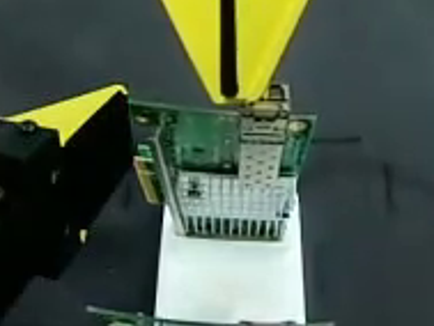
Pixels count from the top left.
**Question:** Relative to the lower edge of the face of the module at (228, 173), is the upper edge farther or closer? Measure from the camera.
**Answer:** closer

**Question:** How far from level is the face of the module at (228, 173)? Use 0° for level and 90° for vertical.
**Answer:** 88 degrees

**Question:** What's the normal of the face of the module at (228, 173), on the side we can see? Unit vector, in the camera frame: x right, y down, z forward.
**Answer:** x=-0.08, y=0.88, z=-0.47

